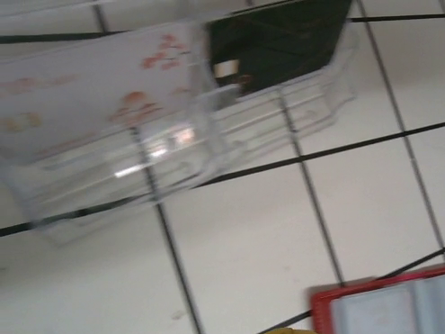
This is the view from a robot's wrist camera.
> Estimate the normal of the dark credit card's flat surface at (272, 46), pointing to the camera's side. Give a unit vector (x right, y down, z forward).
(0.50, 0.70, -0.51)
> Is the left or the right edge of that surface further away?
right
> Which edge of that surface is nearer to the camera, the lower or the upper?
upper
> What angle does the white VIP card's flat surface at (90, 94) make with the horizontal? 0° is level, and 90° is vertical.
72 degrees
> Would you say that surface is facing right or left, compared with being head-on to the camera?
right
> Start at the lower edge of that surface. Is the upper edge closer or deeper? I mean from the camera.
closer
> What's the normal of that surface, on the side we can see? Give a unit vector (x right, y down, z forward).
(0.50, 0.75, -0.44)
